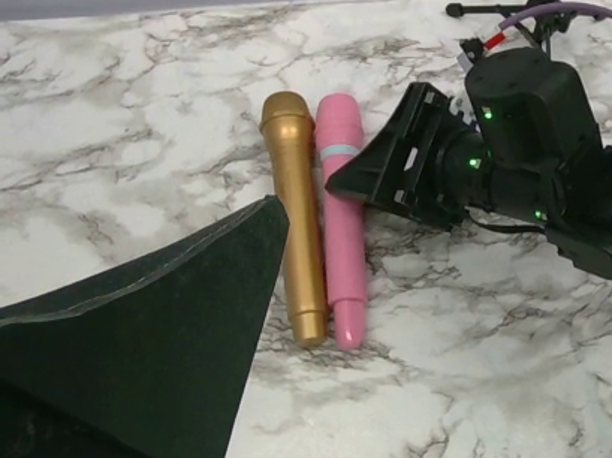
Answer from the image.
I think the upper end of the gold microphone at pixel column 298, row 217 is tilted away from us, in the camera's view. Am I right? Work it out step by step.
Ends: upper column 283, row 91; lower column 314, row 346
Axis, lower to upper (right, down, forward): x=-0.13, y=-0.91, z=0.40
Result: Yep
